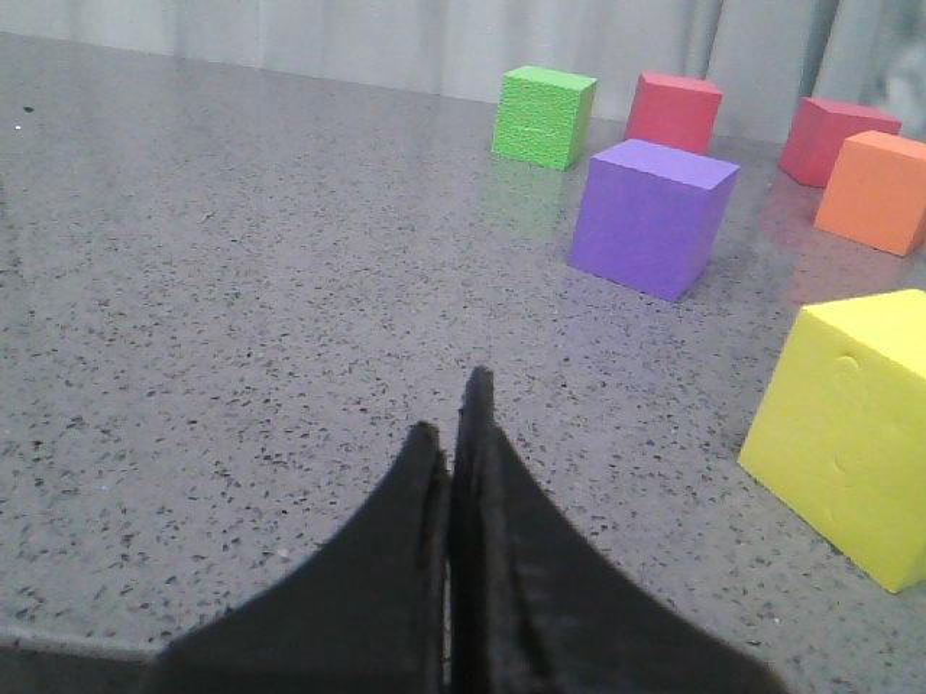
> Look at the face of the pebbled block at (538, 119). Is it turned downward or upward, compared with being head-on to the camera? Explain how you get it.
Normal (right, down, forward): (-0.39, 0.45, -0.80)
Result: down
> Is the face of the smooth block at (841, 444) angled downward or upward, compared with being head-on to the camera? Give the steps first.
Normal (right, down, forward): (-0.88, 0.12, -0.47)
Result: down
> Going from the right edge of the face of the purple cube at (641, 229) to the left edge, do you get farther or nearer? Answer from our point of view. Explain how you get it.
Normal (right, down, forward): (-0.54, 0.38, -0.75)
Result: farther
